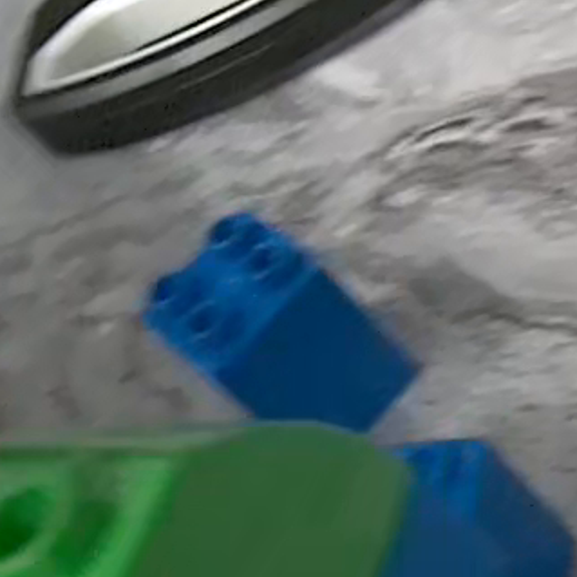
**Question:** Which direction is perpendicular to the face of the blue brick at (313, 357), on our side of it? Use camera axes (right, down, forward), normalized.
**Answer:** [0.44, 0.35, -0.83]

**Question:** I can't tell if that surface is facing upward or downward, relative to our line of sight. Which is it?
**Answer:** downward

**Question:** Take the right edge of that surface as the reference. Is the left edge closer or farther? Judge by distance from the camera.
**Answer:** closer

